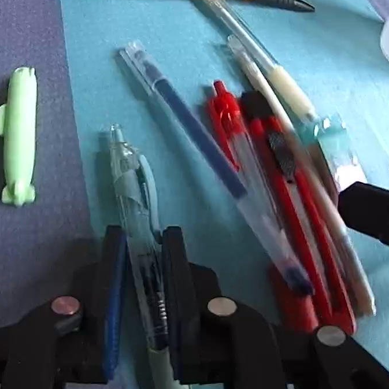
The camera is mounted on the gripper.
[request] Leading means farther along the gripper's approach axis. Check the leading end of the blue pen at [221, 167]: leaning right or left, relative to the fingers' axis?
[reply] Left
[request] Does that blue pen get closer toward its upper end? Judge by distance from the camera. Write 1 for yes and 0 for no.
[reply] 0
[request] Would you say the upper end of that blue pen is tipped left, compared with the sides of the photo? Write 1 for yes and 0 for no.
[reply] 1
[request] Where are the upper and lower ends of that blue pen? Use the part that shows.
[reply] [128, 43] and [308, 294]
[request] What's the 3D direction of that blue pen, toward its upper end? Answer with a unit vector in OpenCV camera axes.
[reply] x=-0.53, y=-0.79, z=0.30
